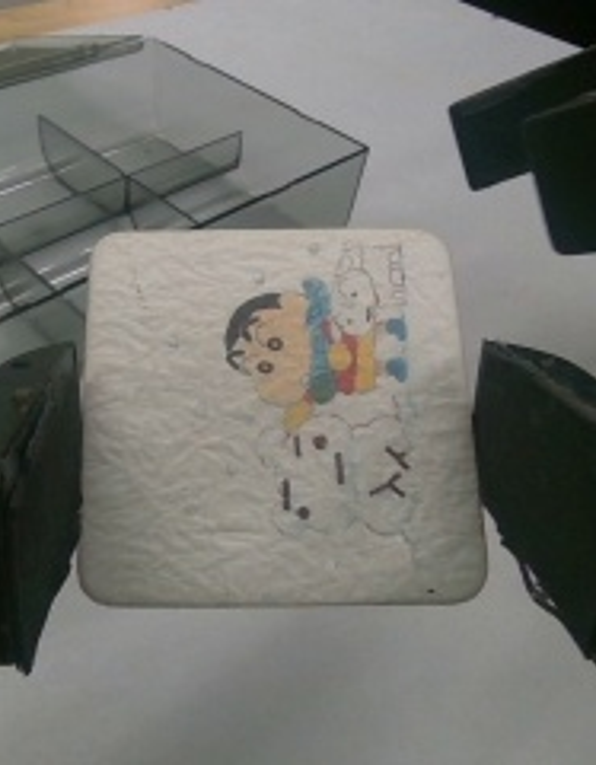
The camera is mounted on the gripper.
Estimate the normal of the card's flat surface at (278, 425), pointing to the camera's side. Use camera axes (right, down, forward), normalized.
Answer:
(0.12, -0.27, -0.96)
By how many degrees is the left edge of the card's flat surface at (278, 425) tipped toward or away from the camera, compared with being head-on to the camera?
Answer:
5 degrees toward the camera
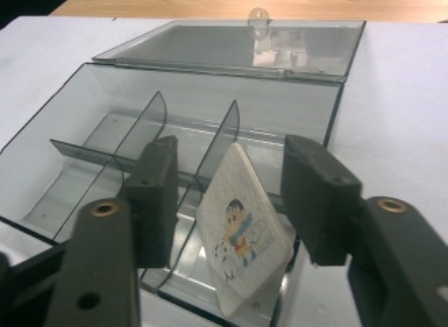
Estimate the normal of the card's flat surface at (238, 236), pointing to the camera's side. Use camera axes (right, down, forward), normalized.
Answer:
(-0.87, -0.07, -0.50)
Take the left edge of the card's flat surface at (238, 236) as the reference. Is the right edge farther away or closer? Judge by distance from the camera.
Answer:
closer
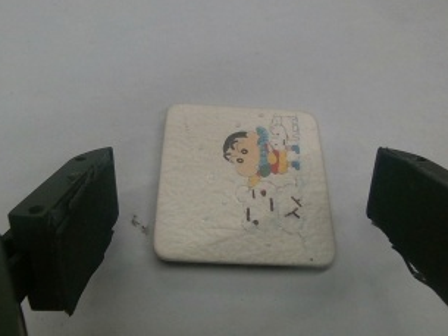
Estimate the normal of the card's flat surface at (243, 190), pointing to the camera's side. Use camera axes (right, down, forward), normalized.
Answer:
(0.11, -0.42, -0.90)
